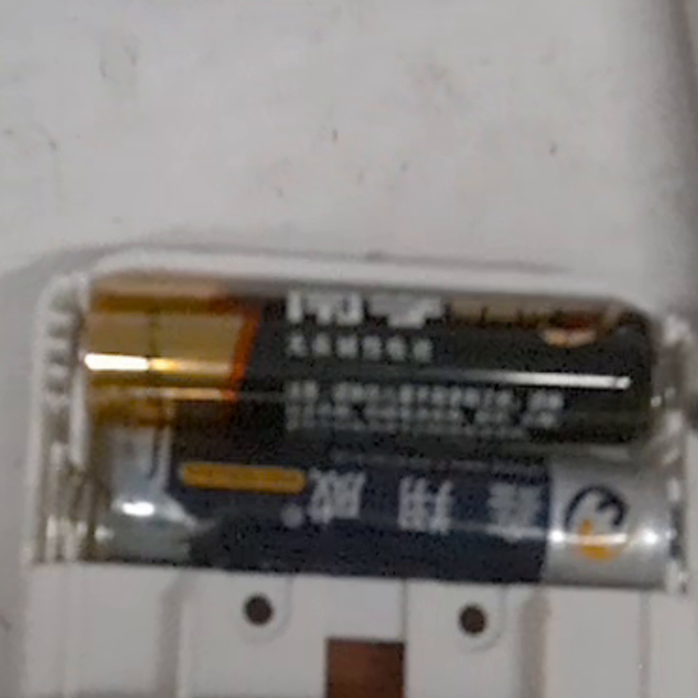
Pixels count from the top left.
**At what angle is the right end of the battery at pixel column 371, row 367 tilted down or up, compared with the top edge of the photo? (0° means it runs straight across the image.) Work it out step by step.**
Ends: right column 665, row 377; left column 81, row 358
Result: 2° down

